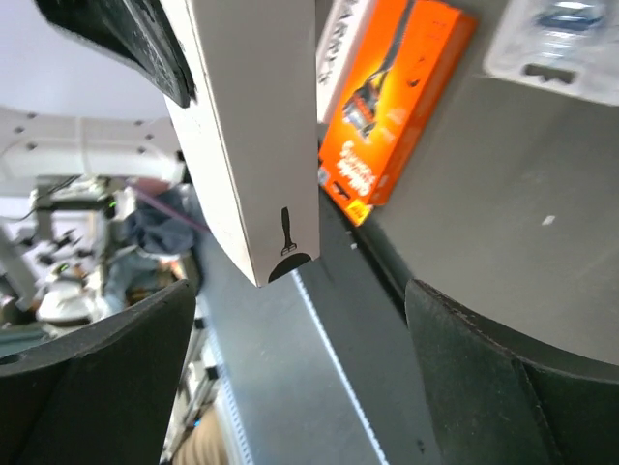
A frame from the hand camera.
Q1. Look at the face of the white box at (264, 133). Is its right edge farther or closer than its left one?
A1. farther

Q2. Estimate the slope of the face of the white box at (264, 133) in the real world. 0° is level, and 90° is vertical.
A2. 88°

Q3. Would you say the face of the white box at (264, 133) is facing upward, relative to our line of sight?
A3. no

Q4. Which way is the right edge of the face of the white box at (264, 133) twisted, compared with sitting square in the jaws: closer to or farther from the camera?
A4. farther

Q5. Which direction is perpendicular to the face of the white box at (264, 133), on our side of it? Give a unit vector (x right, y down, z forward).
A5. [0.46, 0.66, -0.59]

